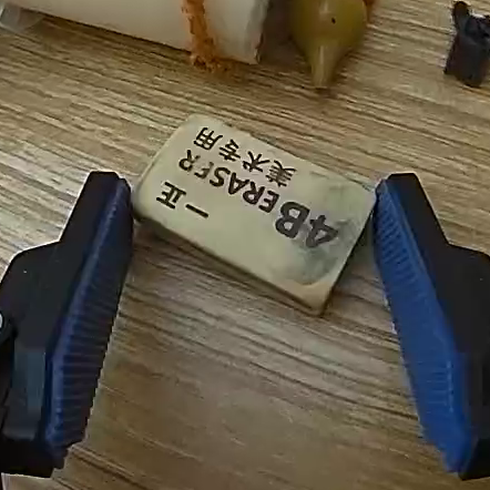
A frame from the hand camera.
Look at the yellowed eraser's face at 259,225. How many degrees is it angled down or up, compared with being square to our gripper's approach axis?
42 degrees up

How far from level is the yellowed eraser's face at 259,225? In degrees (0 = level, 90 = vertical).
12 degrees

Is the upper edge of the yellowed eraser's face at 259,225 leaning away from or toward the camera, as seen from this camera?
away

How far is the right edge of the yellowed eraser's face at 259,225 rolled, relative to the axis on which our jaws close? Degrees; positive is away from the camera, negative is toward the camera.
0

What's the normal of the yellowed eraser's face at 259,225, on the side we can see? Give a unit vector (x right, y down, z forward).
x=0.00, y=-0.15, z=-0.99

